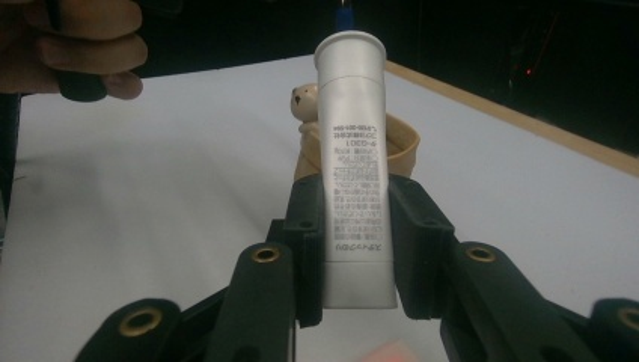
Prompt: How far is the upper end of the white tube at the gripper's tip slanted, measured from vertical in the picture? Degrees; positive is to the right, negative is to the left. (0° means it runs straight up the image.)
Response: -3

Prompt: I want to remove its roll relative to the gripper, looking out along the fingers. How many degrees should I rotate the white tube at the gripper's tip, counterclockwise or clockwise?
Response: turn it CW by 2°

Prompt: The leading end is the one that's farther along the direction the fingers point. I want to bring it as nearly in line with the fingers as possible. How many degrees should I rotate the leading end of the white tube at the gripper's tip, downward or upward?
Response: turn it down by 55°

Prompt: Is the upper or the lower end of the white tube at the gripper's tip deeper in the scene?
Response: upper

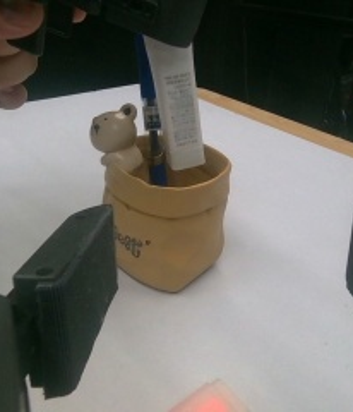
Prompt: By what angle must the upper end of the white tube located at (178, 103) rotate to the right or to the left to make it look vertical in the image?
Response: turn it right by 9°

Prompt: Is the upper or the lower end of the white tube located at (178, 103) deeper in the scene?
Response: lower

